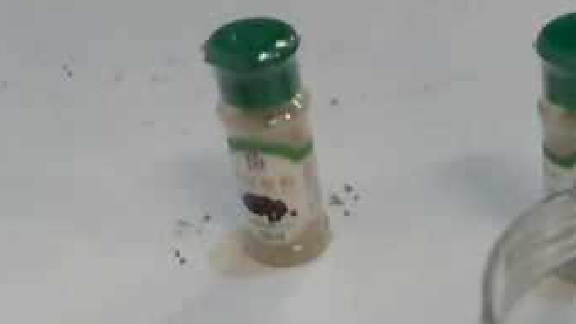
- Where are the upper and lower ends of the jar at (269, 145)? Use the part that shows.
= (245, 19) and (291, 264)
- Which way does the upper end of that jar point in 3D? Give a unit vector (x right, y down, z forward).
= (-0.13, -0.84, -0.53)
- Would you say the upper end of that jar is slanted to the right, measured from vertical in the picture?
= no
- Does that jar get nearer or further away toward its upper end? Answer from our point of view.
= nearer
